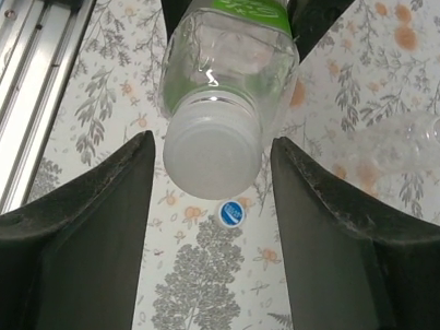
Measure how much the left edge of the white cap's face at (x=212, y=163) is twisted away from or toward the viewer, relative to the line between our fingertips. 1° toward the viewer.
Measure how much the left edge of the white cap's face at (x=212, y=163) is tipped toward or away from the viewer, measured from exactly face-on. 1° toward the viewer.
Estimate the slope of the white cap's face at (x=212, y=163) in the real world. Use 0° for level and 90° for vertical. 46°.
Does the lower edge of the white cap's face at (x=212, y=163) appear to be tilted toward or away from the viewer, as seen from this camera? Away from the viewer.
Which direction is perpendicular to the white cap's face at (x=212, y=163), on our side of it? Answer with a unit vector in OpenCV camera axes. x=0.03, y=0.56, z=-0.83
